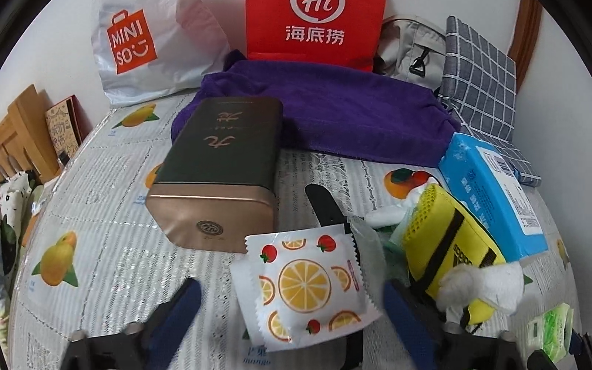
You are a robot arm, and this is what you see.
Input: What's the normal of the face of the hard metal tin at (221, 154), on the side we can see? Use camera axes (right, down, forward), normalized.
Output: [0.08, -0.67, -0.74]
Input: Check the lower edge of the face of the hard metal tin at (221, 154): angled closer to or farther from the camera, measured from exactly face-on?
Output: closer to the camera
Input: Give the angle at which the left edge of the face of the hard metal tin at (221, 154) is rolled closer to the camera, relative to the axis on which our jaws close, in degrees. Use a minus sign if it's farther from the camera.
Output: 3
